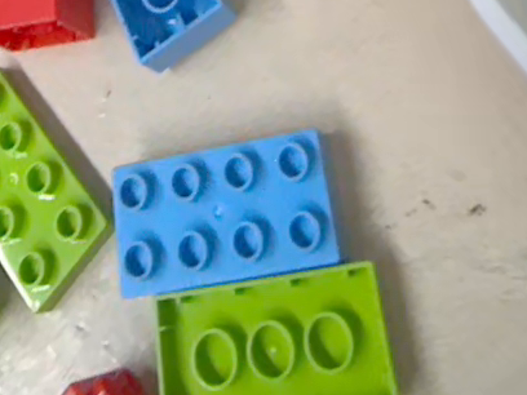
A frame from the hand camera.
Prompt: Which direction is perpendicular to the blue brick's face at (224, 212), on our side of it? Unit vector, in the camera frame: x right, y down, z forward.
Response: (-0.23, -0.08, -0.97)

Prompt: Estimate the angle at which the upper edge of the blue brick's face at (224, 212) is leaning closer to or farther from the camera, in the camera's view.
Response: Farther by 4 degrees

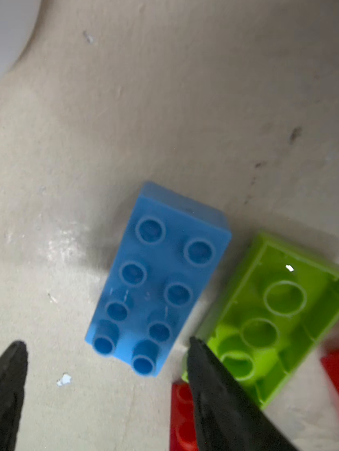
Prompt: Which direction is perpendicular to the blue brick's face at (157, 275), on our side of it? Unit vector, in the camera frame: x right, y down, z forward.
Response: (-0.05, 0.34, -0.94)

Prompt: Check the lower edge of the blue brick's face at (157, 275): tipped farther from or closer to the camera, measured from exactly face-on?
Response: Farther

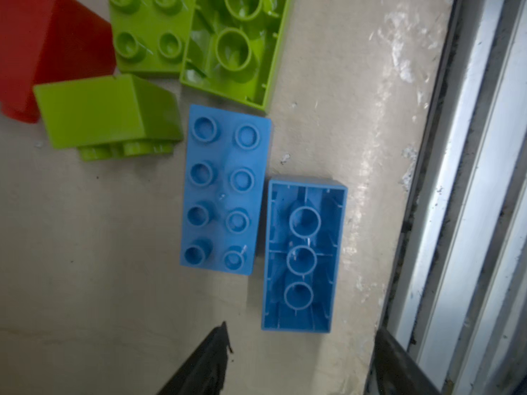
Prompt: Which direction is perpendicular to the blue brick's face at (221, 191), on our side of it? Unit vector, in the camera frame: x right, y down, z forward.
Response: (-0.11, 0.17, -0.98)

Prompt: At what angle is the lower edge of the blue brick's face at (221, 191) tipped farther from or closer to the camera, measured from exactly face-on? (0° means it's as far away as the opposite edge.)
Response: Farther by 9 degrees

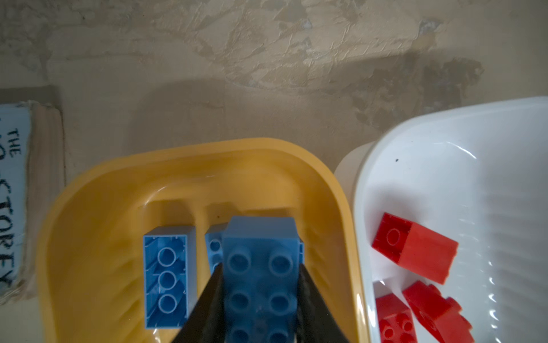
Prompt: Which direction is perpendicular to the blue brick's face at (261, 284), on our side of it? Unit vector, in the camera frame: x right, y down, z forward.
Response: (0.04, 0.04, -1.00)

